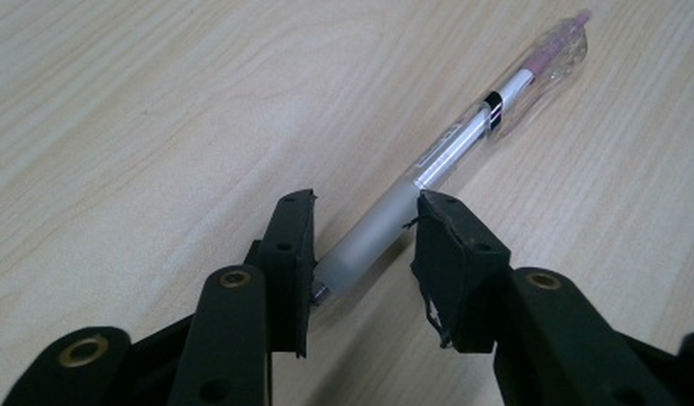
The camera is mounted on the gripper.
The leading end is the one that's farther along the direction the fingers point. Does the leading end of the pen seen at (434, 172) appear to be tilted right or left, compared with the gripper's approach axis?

right

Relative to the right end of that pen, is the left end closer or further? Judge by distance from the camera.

closer

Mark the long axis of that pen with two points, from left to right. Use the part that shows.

(308, 295) and (594, 15)

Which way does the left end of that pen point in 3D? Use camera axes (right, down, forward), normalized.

x=-0.69, y=0.63, z=-0.35

